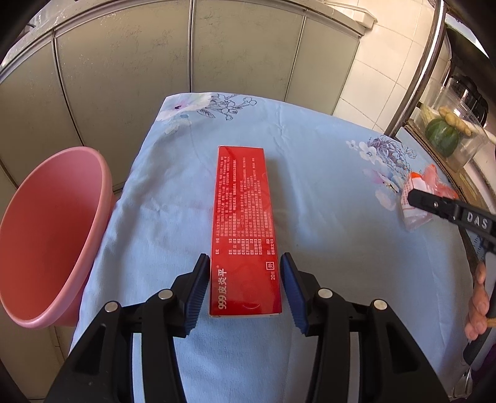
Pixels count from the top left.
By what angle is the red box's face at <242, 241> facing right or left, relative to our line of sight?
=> 7° right.
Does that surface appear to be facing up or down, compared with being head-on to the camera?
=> Up.
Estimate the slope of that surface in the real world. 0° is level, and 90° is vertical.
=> 2°.
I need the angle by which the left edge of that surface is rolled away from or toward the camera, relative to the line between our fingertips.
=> 7° toward the camera.
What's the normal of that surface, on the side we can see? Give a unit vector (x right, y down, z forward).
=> (0.14, -0.55, -0.82)
